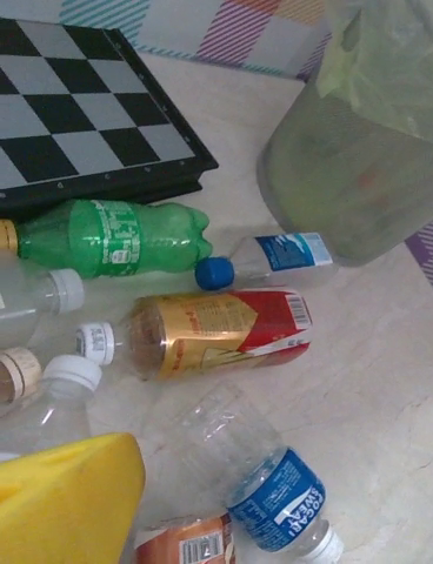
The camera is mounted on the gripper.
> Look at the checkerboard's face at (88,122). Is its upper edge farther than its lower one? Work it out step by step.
Normal (right, down, forward): (0.44, -0.48, -0.76)
Result: Yes
